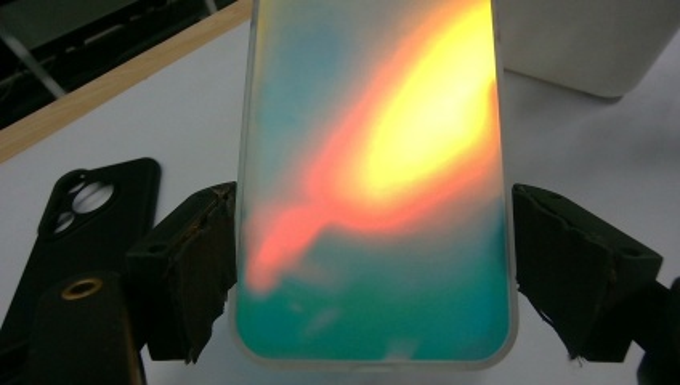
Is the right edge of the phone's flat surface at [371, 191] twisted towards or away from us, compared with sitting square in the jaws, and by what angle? Towards us by 2 degrees.
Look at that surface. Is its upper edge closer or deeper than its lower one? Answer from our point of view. Deeper.
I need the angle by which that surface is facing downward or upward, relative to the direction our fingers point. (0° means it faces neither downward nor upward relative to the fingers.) Upward by 26 degrees.
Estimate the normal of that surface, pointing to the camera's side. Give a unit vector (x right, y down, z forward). [-0.04, -0.14, -0.99]
